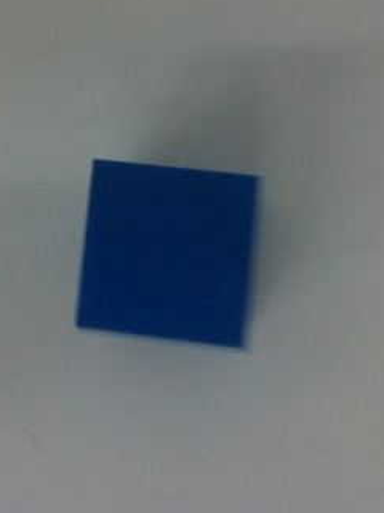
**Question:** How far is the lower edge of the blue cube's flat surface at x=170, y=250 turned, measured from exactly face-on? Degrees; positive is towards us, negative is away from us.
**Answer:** 2

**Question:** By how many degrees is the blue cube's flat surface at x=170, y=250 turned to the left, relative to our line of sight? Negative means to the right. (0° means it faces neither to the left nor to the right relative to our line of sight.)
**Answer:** 6

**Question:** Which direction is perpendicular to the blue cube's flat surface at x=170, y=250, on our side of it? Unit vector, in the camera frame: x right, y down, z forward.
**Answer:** x=-0.08, y=-0.03, z=-1.00

